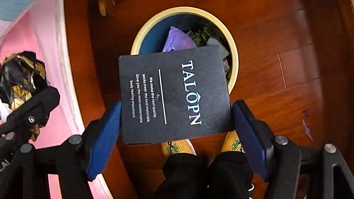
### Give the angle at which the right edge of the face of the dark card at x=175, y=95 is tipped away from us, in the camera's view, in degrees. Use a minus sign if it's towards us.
-1

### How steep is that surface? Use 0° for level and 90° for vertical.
26°

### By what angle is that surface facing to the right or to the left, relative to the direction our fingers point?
0°

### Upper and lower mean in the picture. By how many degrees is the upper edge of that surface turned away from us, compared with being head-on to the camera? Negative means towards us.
7

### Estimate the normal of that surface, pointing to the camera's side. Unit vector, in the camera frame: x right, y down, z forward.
x=0.00, y=-0.09, z=-1.00

